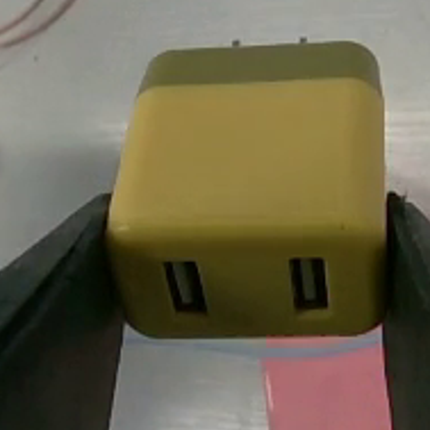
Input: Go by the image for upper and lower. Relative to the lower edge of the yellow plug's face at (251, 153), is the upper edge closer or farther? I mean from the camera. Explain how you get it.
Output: Normal (right, down, forward): (-0.12, -0.64, -0.76)
Result: farther
